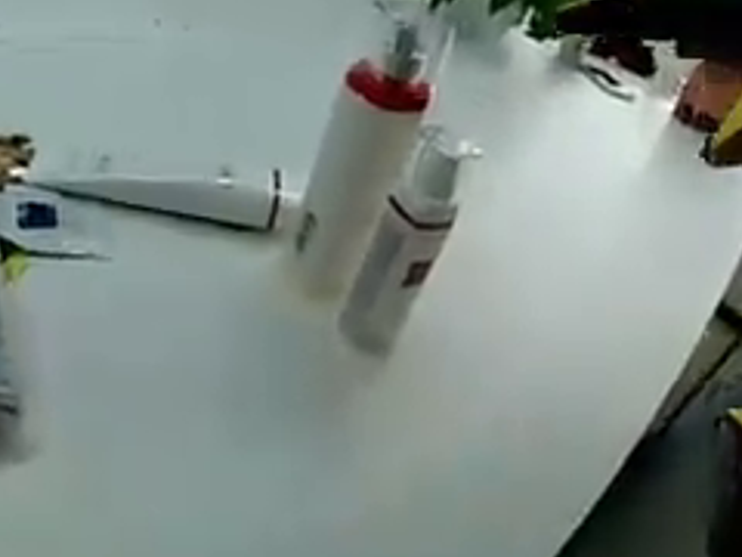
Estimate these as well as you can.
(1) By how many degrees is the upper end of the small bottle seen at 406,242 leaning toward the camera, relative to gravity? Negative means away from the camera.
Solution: -2
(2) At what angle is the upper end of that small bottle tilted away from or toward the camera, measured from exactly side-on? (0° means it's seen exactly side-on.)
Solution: Toward by 29°.
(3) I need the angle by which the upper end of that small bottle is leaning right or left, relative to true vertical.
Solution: 0°.
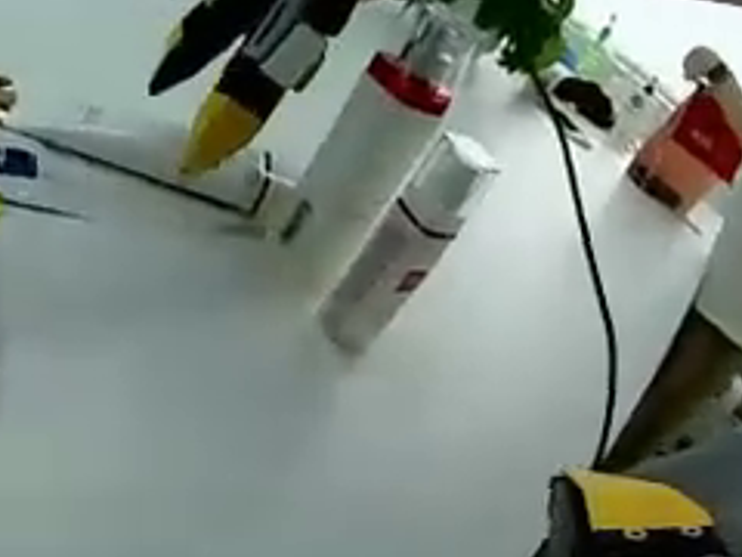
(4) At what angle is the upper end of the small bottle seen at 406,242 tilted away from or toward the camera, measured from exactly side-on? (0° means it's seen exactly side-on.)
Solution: Toward by 24°.
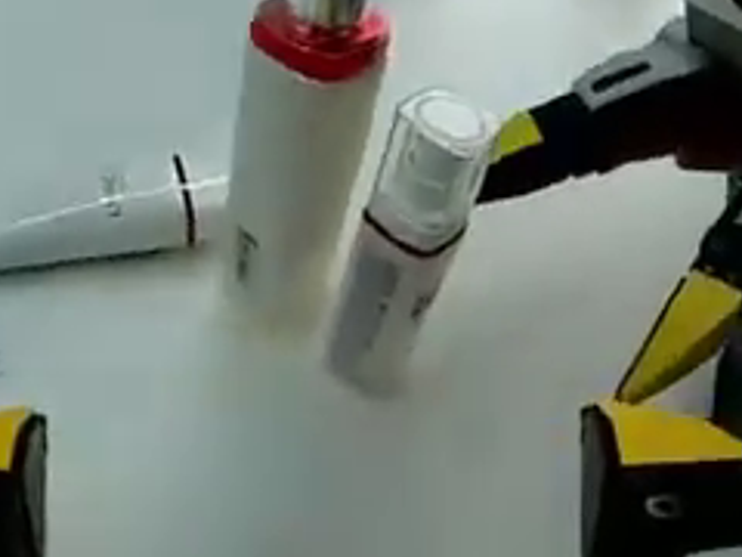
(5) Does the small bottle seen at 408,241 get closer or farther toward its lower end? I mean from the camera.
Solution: Farther.
